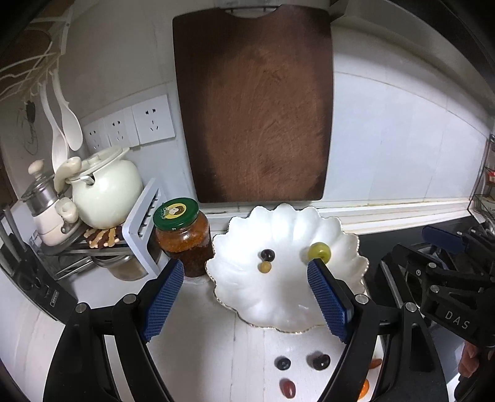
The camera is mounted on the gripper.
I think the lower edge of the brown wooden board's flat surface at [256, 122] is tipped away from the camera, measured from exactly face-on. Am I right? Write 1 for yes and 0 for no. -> 1
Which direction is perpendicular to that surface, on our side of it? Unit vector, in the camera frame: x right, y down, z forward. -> (-0.03, 0.56, -0.83)
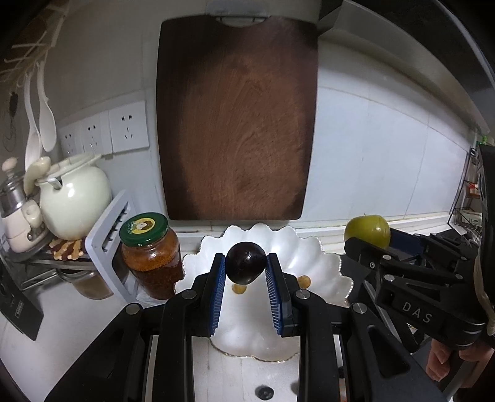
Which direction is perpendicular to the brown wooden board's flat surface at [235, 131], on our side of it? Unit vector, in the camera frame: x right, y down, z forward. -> (0.07, 0.45, -0.89)
